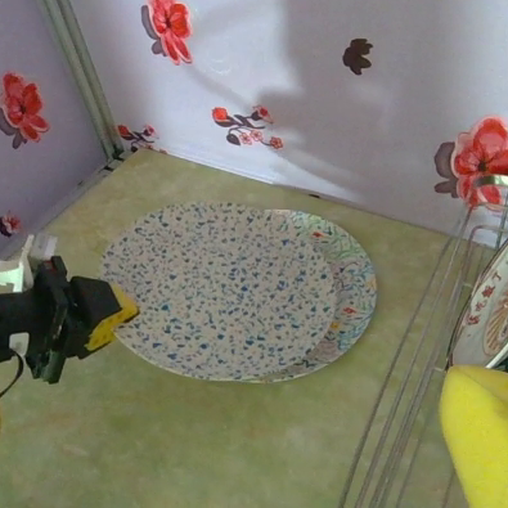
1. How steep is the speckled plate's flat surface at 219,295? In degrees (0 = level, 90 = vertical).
15°.
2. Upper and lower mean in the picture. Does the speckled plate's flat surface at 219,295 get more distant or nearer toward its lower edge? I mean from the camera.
Nearer.
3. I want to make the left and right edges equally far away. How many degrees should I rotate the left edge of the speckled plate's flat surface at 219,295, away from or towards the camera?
Turn it away from the camera by 6°.
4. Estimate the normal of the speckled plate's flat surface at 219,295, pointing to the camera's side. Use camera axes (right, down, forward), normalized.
x=0.12, y=-0.72, z=-0.69
